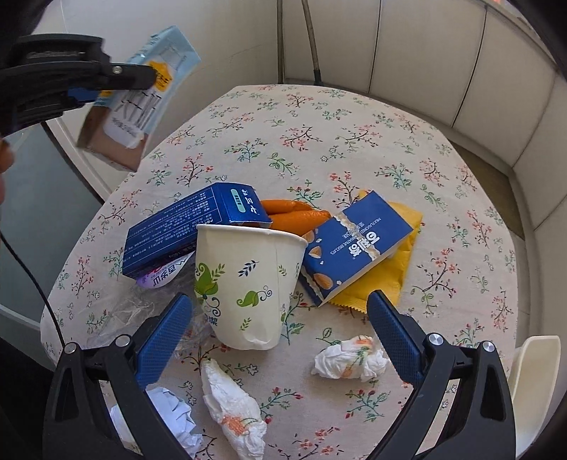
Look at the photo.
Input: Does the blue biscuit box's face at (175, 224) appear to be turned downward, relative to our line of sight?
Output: No
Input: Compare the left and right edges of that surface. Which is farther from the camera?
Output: Left
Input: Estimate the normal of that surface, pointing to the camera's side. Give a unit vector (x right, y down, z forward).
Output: x=-0.14, y=-0.53, z=-0.83
